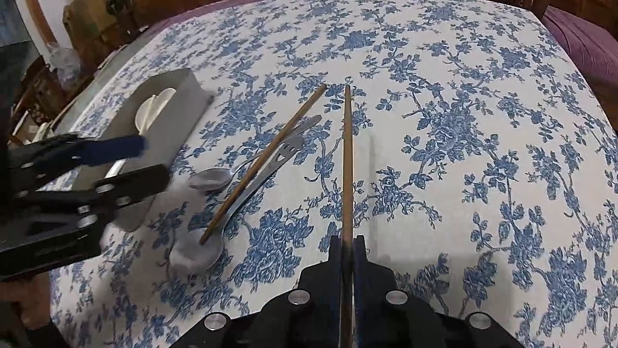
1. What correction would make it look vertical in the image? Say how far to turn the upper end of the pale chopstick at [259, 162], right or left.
Turn it left by 39 degrees
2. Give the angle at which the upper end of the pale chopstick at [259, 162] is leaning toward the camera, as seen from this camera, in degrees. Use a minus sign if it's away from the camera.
-22
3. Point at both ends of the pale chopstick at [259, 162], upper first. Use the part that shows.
[326, 85] and [200, 243]
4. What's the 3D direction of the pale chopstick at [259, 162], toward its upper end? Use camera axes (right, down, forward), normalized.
[0.53, -0.75, 0.40]
